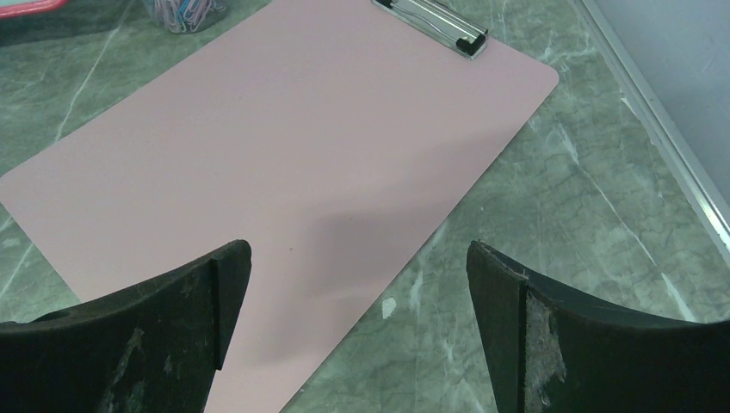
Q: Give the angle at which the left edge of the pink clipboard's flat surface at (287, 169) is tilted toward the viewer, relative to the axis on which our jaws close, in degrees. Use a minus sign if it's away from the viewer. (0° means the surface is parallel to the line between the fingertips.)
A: 1
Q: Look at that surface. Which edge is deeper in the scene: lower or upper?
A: the upper edge
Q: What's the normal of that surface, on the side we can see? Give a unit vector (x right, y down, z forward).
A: x=0.00, y=-0.44, z=-0.90
